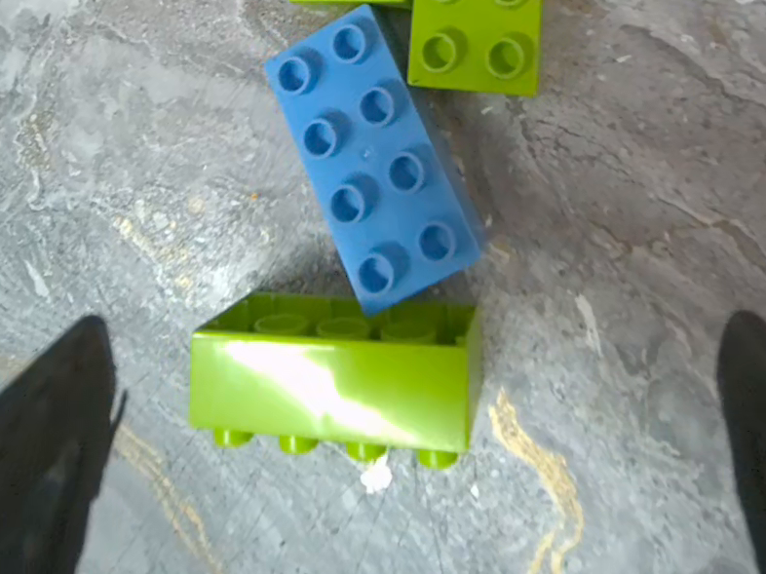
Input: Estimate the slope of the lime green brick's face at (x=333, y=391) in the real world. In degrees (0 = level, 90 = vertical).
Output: 1 degree
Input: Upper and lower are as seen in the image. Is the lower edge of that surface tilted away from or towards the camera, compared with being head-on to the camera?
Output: Away
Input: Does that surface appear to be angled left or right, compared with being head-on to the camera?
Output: Left
